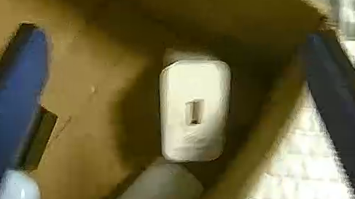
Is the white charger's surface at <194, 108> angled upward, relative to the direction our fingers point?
yep

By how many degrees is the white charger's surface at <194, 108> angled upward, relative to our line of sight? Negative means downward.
-12

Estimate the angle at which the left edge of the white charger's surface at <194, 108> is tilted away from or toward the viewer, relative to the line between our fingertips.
1 degree away

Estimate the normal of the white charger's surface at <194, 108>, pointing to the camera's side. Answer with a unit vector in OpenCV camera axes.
(-0.01, 0.20, -0.98)

